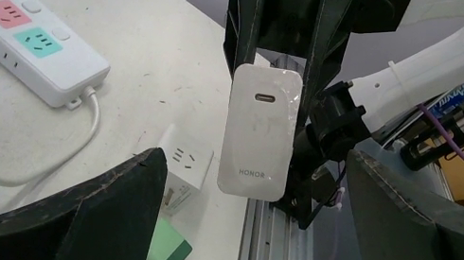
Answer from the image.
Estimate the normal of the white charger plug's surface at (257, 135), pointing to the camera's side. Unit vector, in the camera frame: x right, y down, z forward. x=-0.19, y=0.04, z=-0.98
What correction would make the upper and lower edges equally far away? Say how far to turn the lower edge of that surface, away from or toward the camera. Turn it toward the camera by 3 degrees
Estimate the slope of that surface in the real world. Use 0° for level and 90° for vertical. 62 degrees
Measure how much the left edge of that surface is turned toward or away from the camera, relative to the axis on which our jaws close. Away from the camera by 5 degrees
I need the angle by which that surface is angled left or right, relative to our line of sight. Left by 7 degrees
